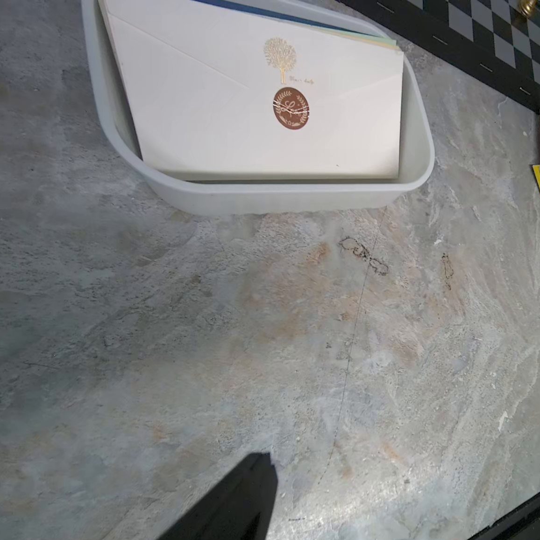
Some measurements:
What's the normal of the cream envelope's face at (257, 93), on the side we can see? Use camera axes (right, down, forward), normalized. x=0.16, y=0.34, z=-0.93
